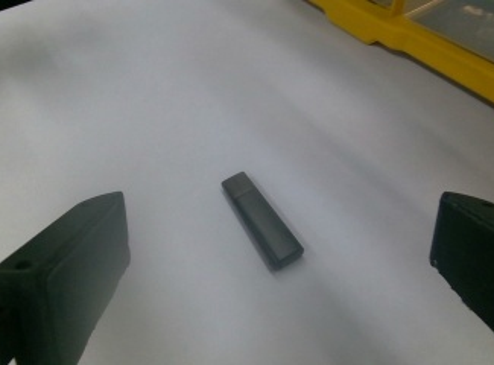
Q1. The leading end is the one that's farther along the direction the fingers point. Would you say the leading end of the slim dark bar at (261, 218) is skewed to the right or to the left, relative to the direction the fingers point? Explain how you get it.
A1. Ends: upper (231, 175); lower (291, 262)
Axis, lower to upper (right, down, forward): x=-0.48, y=-0.67, z=0.56
Fingers: x=0.00, y=-0.31, z=0.95
Result: Left

